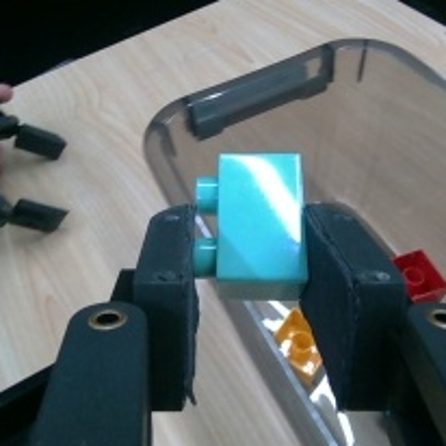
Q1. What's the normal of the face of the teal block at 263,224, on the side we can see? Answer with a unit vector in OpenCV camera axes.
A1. x=0.11, y=-0.40, z=-0.91

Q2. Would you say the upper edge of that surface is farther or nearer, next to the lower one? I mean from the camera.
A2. farther

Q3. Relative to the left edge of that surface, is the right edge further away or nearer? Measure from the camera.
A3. further away

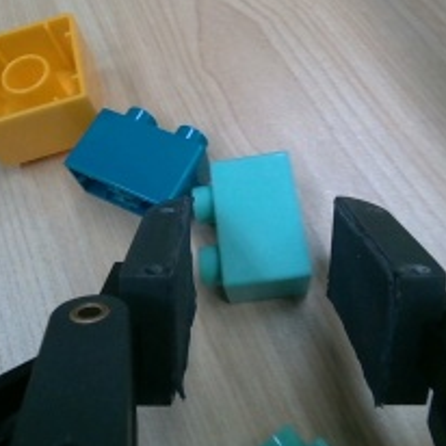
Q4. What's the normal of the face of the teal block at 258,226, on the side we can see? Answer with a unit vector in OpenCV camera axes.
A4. x=-0.12, y=-0.35, z=-0.93

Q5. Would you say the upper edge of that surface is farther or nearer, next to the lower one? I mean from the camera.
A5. farther

